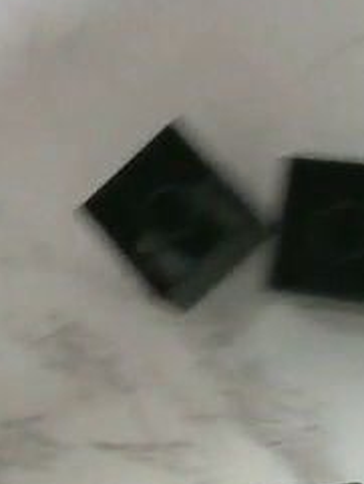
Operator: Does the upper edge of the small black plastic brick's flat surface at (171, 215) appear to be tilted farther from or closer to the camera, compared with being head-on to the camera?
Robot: farther from the camera
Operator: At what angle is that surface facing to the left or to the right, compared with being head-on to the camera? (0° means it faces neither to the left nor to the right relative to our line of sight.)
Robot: 18° to the left
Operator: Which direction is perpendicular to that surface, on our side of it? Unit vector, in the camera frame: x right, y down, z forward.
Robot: x=-0.29, y=-0.24, z=-0.93
